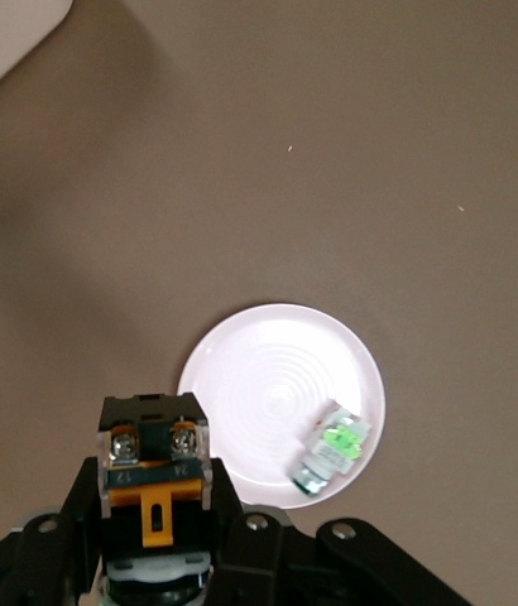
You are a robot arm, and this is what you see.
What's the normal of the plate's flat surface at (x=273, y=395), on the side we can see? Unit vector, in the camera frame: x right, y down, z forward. [0.13, 0.03, -0.99]
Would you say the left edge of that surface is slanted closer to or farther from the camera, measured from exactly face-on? closer
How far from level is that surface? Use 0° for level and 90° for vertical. 1°
